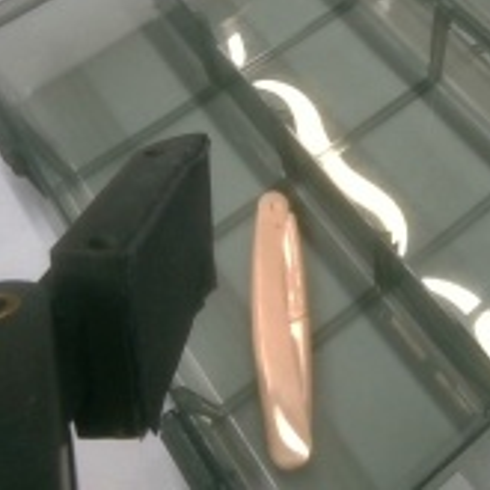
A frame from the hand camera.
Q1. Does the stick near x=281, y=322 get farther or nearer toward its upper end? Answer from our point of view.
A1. farther

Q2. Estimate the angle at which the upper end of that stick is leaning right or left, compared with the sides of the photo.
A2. left by 3°

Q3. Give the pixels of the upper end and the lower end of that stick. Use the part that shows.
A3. x=274, y=191 and x=287, y=468

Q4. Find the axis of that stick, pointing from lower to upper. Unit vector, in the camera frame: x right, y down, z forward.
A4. (-0.03, -0.93, 0.36)

